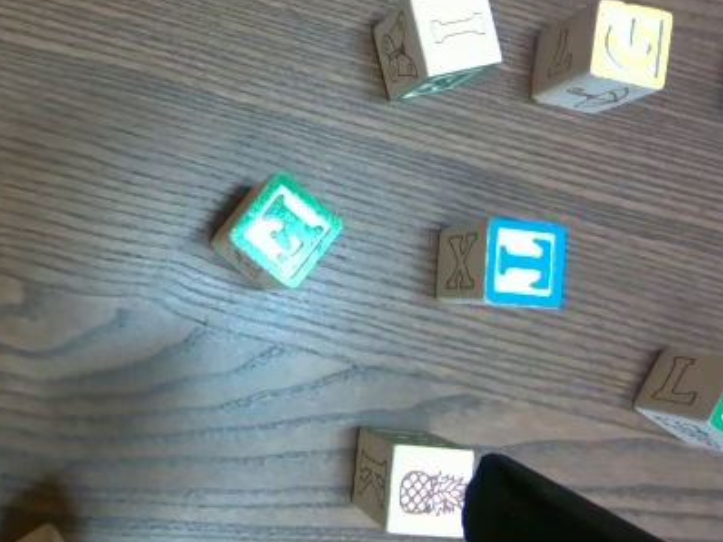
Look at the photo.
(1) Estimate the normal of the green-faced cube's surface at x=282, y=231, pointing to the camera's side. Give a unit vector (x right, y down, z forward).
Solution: (0.40, -0.04, -0.92)
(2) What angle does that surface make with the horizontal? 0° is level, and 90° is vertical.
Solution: 2°.
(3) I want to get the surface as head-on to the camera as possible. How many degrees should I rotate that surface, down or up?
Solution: Turn it down by 6°.
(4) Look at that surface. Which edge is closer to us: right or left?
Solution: Left.
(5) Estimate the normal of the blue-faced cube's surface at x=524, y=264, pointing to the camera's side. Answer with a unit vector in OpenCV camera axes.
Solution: (0.42, -0.06, -0.91)
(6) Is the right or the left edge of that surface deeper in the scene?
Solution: Right.
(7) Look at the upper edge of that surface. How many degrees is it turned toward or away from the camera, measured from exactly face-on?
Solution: Away by 5°.
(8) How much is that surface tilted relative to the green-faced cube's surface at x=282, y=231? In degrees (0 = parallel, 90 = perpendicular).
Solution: 2°.
